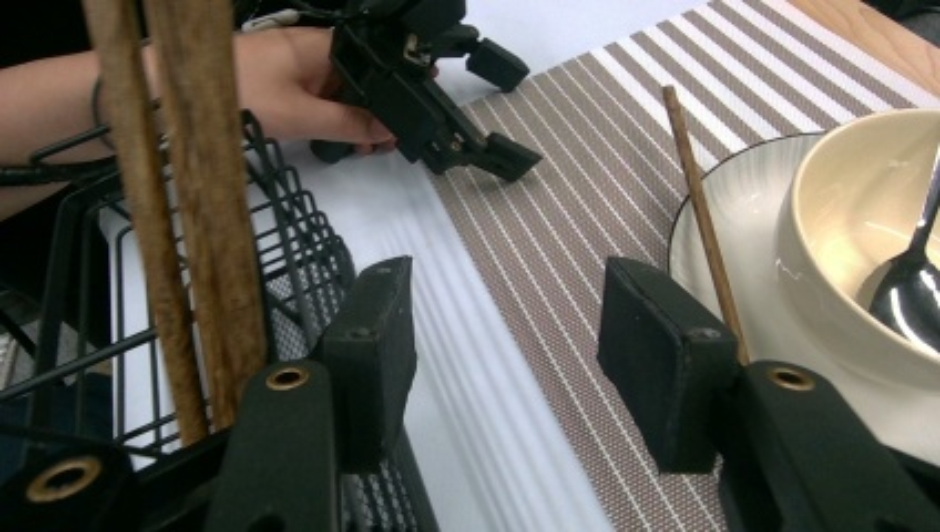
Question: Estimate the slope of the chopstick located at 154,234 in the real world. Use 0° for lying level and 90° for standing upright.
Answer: 47 degrees

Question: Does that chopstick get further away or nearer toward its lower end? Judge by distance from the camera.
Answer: Further away

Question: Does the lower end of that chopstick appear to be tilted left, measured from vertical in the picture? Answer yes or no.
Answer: No

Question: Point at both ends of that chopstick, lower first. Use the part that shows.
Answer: 197,441 and 105,0

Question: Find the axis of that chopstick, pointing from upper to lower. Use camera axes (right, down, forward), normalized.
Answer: (0.01, 0.96, 0.29)

